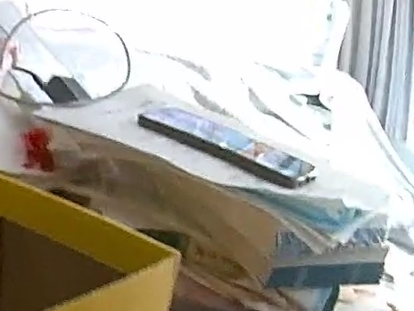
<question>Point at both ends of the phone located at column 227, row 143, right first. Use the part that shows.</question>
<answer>column 312, row 183 and column 139, row 109</answer>
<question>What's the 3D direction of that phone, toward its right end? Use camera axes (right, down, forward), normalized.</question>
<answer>(0.85, 0.31, -0.44)</answer>
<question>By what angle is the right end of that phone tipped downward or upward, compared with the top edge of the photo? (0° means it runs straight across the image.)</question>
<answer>down by 23°</answer>
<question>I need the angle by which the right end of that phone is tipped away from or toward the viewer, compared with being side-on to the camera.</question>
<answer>toward by 25°</answer>
